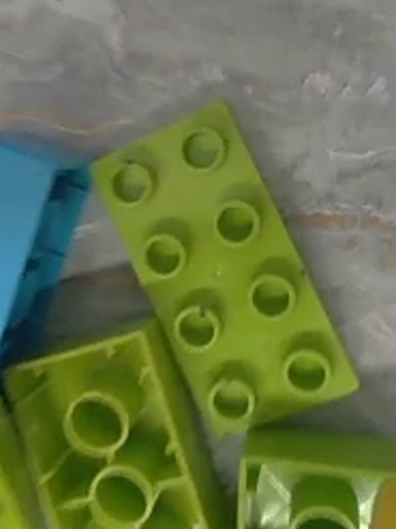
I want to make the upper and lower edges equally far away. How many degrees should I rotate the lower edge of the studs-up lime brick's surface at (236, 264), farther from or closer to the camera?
Turn it closer to the camera by 7°
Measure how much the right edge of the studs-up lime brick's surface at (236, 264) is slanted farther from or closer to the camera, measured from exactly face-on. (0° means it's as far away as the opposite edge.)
Closer to the camera by 5°
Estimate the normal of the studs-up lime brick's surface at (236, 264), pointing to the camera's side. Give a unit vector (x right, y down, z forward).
(-0.13, 0.13, -0.98)
